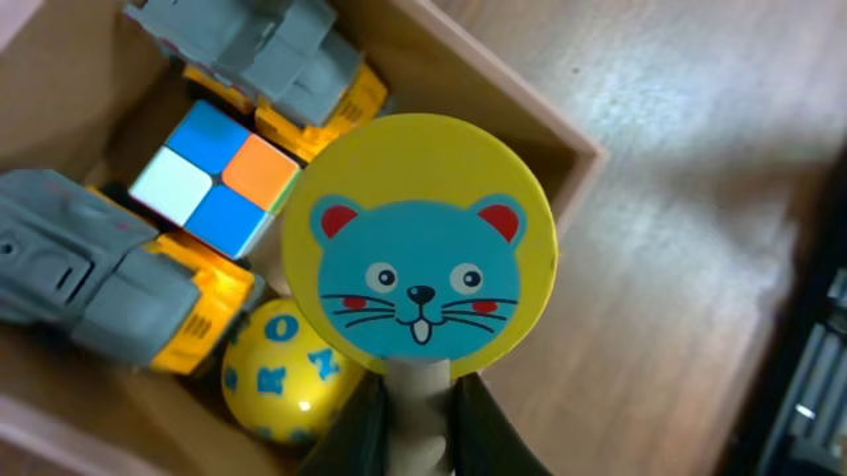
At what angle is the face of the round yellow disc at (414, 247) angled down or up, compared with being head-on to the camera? 7 degrees down
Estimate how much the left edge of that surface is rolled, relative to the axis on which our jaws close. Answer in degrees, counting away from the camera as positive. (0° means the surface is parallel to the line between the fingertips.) 5
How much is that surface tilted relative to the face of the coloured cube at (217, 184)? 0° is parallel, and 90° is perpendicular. 19 degrees
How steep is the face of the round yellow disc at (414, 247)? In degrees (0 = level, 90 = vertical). 19 degrees
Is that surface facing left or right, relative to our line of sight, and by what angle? 6 degrees left
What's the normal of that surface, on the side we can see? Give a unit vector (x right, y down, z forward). x=-0.08, y=0.10, z=-0.99
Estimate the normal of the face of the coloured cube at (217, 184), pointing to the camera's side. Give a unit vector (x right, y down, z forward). x=0.24, y=0.02, z=-0.97
